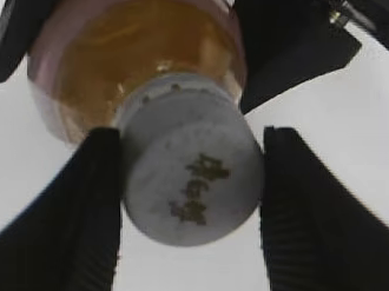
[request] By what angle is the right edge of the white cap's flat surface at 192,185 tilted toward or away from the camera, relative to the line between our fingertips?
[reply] 9 degrees away
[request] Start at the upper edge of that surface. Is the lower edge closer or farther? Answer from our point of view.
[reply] farther
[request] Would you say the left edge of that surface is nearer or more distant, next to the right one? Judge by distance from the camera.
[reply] nearer
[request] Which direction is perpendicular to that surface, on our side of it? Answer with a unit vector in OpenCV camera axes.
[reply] [0.17, 0.46, -0.87]
